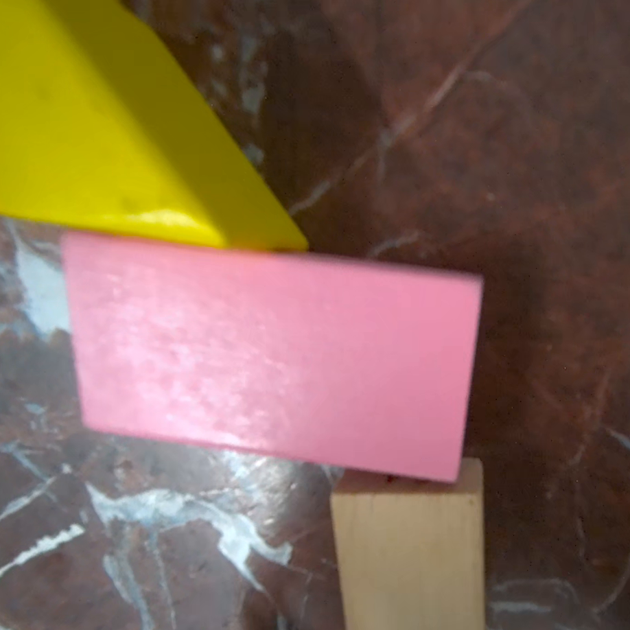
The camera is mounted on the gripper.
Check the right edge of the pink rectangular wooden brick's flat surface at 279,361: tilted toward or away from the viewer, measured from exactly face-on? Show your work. Normal (right, down, forward): (-0.34, 0.13, -0.93)
Result: Toward
